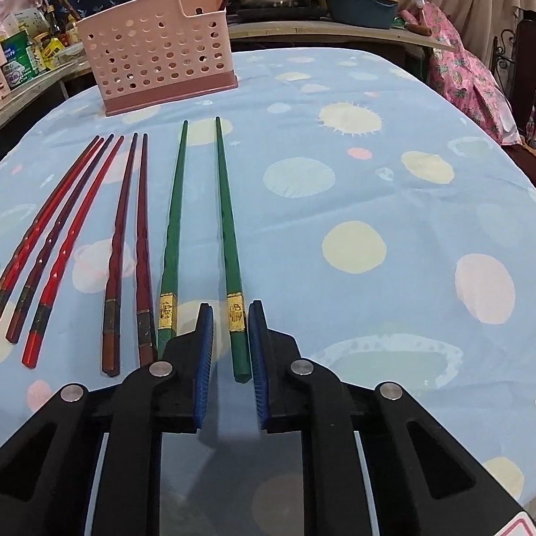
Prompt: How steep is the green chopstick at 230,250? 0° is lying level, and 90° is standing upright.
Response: 1°.

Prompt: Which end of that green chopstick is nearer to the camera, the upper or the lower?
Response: Lower.

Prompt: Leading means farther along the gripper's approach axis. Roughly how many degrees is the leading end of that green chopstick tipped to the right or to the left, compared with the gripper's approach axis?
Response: Left by 5°.

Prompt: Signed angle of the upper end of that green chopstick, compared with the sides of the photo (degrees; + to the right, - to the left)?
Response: -5

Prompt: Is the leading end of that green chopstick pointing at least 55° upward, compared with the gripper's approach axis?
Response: No.

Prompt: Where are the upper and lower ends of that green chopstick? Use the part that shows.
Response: 217,117 and 243,383

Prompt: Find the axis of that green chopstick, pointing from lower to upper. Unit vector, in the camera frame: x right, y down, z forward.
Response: x=-0.15, y=-0.79, z=0.59

